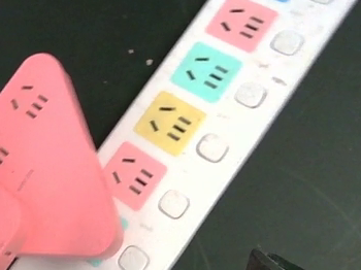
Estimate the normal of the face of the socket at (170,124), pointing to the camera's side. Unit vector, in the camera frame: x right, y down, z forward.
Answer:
x=-0.01, y=-0.31, z=-0.95
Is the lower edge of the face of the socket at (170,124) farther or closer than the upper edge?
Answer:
closer
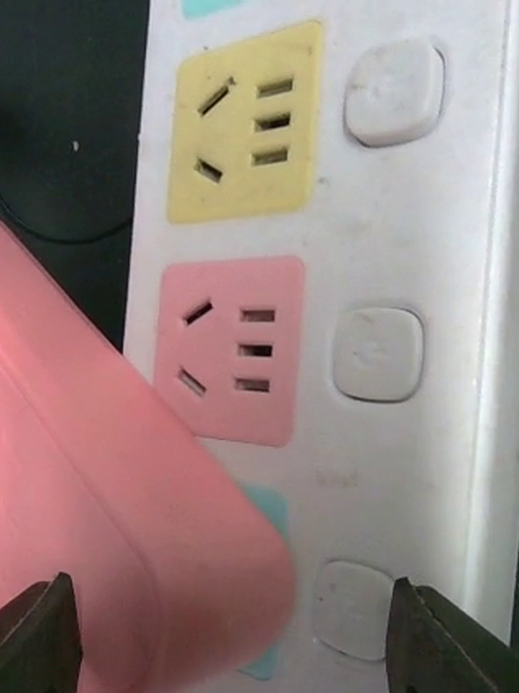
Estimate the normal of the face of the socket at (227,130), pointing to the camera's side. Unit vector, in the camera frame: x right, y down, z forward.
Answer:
x=-0.47, y=-0.10, z=-0.88
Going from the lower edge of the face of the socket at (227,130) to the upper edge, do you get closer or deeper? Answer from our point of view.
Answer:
deeper
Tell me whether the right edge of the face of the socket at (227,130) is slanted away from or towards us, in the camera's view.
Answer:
towards
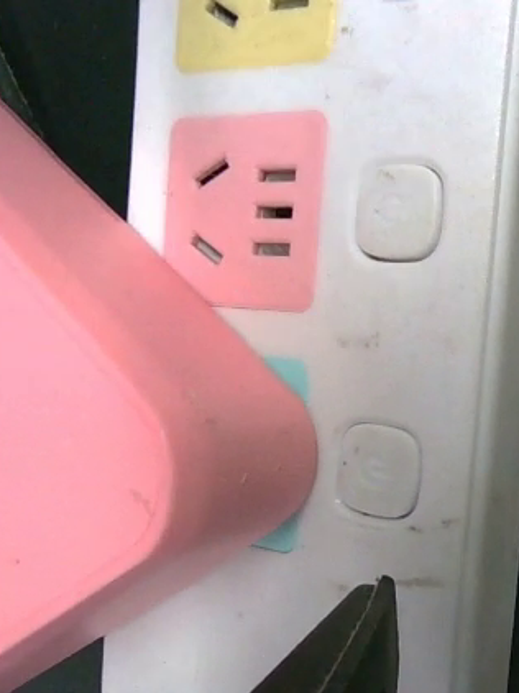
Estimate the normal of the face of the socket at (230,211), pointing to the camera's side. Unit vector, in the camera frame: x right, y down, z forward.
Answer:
x=-0.62, y=-0.05, z=-0.78
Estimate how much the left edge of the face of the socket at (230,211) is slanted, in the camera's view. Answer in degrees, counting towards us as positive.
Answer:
-41
